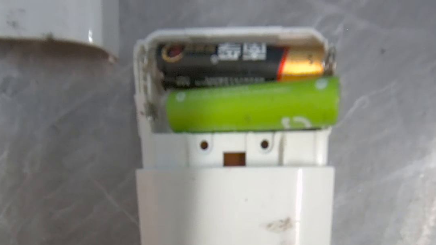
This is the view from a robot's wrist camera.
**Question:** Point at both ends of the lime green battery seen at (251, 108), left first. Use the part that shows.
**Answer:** (166, 113) and (338, 103)

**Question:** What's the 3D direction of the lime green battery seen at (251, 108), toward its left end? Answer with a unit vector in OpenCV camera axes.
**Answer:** x=-0.98, y=0.06, z=0.16

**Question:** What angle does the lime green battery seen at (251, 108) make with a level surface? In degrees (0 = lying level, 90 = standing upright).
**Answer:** 3°

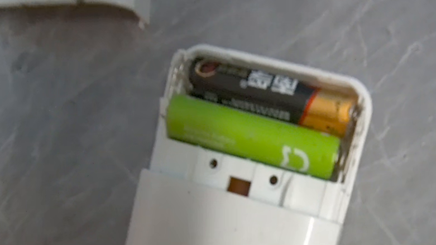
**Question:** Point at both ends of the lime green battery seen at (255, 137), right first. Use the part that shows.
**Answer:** (337, 161) and (167, 112)

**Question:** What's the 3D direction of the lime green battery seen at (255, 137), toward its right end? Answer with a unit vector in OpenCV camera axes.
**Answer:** x=0.91, y=0.21, z=-0.36

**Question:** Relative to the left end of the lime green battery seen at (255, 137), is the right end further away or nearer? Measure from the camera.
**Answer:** Nearer

